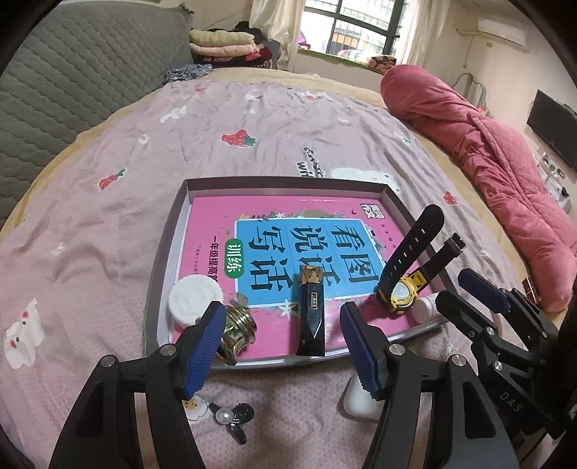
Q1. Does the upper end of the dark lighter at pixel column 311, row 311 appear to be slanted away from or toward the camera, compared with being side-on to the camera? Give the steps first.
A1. Ends: upper column 311, row 265; lower column 311, row 356
Axis, lower to upper (right, down, forward): x=0.05, y=-0.74, z=0.67
Result: away

